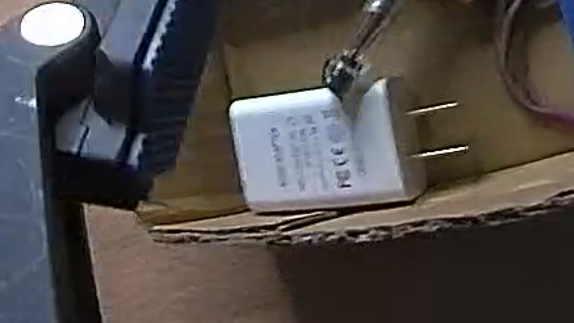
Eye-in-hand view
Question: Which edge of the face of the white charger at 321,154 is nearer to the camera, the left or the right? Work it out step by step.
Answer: Normal (right, down, forward): [-0.42, 0.18, -0.89]
Result: right

